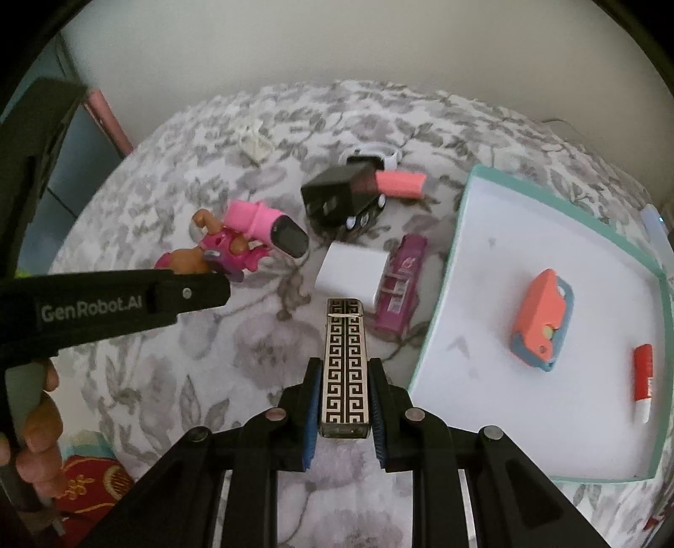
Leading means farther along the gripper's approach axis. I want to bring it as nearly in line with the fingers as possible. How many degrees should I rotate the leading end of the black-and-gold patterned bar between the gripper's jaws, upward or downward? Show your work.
Ends: upper x=346, y=298; lower x=344, y=438
Axis, lower to upper (right, down, forward): [0.04, -0.49, 0.87]
Fingers: [0.02, -0.17, 0.99]
Result: Turn it 20 degrees downward

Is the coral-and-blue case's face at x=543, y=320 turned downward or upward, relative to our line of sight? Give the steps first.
Normal (right, down, forward): [-0.13, -0.47, -0.87]
Result: Upward

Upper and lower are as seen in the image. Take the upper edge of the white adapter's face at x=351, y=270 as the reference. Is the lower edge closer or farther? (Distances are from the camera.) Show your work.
Normal (right, down, forward): [-0.18, -0.47, -0.86]
Result: Closer

